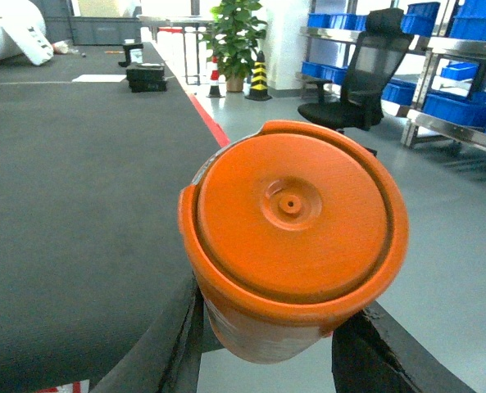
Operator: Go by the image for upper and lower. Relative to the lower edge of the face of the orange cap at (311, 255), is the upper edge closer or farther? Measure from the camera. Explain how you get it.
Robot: Normal (right, down, forward): x=0.03, y=-0.35, z=-0.94
Result: Farther.
